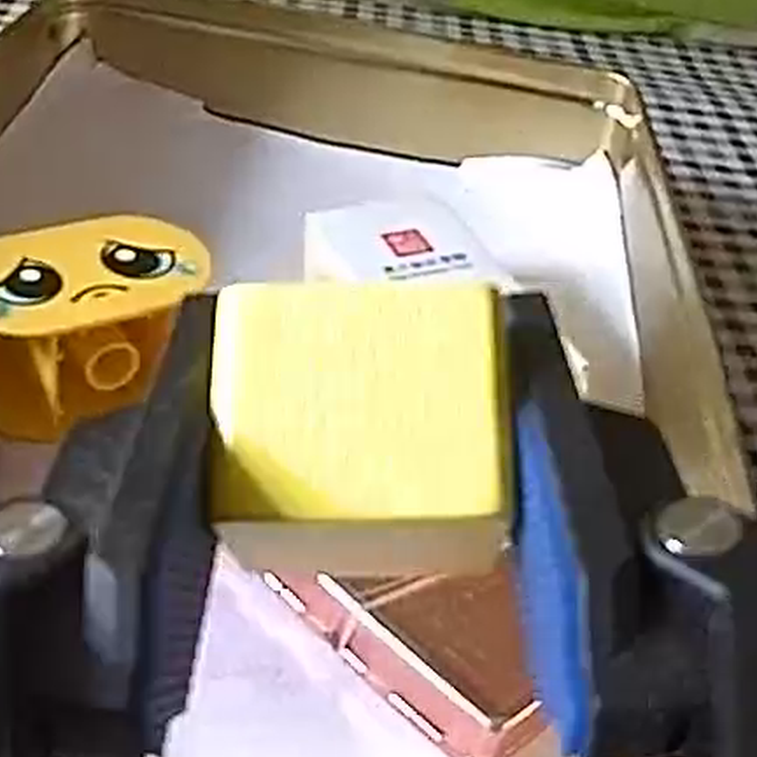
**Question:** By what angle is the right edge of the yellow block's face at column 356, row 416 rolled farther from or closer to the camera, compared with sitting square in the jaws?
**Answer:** Closer by 3 degrees

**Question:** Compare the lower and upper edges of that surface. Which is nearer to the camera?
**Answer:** Lower

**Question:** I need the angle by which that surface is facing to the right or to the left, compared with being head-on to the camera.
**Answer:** Left by 3 degrees

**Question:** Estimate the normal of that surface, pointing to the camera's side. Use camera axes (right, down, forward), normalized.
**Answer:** (-0.03, -0.36, -0.93)

